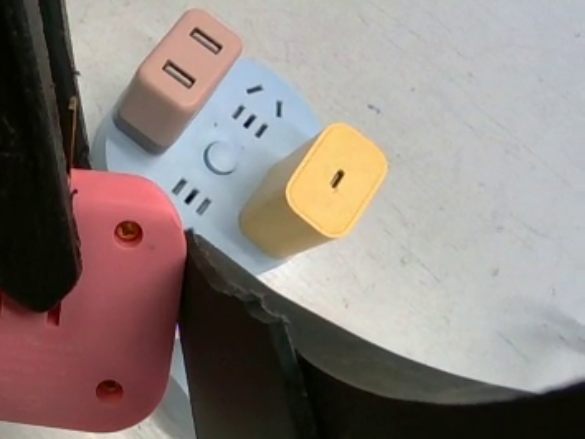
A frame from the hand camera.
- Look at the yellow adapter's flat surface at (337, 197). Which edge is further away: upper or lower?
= Upper
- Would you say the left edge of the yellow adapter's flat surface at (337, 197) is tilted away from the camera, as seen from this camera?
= No
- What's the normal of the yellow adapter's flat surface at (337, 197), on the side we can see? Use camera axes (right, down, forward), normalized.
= [0.44, -0.24, -0.86]
